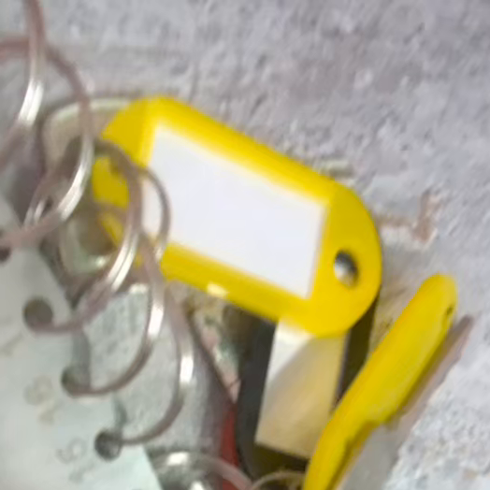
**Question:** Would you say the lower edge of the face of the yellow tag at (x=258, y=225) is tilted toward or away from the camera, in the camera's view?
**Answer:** toward

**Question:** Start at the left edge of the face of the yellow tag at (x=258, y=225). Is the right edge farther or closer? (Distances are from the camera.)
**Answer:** farther

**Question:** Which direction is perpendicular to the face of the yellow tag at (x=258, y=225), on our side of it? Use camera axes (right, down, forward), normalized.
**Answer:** x=0.47, y=-0.25, z=-0.85

